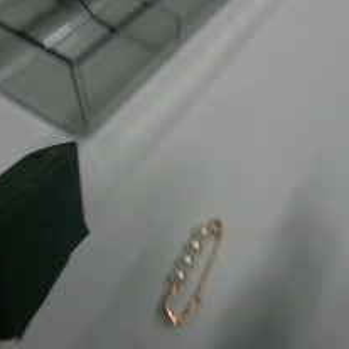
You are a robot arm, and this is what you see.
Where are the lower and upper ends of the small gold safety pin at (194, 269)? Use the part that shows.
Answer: (170, 324) and (217, 219)
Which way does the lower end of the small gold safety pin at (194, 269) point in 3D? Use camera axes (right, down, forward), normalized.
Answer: x=-0.44, y=0.77, z=-0.47
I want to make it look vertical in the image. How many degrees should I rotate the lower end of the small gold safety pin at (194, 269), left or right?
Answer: turn it right by 24 degrees
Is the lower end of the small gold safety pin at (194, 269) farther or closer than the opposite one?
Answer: closer
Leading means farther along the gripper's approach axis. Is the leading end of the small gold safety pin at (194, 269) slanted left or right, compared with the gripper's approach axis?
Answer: right
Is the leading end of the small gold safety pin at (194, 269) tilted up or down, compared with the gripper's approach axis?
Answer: up
